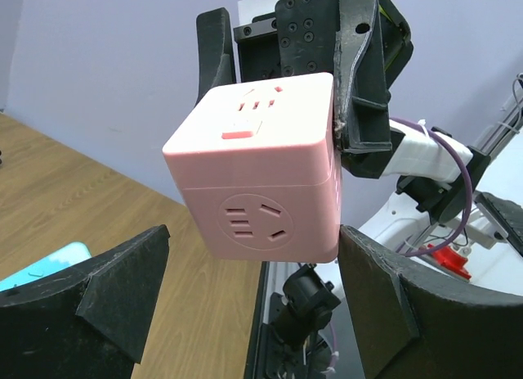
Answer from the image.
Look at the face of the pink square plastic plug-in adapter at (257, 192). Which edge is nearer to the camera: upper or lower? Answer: the upper edge
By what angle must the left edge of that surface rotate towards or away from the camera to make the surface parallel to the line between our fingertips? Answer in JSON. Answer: {"turn": "towards", "degrees": 12}
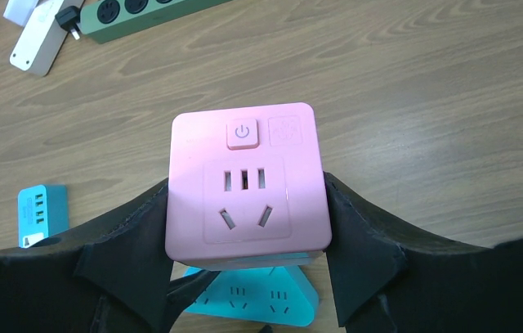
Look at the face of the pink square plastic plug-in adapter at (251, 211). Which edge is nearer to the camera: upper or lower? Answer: the lower edge
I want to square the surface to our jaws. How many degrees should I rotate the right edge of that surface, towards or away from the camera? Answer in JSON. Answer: {"turn": "away", "degrees": 2}
